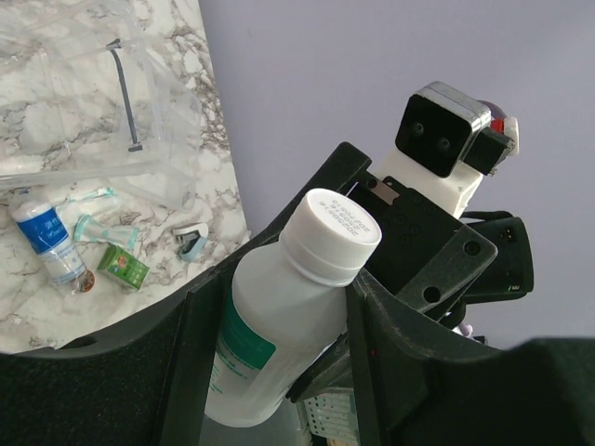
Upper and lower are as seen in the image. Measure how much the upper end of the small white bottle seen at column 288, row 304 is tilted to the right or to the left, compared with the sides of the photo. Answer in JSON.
{"direction": "right", "degrees": 28}
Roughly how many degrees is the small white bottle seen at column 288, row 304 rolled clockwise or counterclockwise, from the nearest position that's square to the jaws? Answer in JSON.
{"direction": "CW", "degrees": 29}
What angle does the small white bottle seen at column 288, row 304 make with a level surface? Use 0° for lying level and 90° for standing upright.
36°
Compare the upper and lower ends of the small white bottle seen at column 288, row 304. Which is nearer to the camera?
the upper end
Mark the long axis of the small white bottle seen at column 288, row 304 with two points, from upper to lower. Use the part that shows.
column 346, row 197 and column 222, row 425
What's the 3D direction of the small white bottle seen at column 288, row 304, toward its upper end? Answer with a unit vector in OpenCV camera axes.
[0.43, -0.85, -0.31]
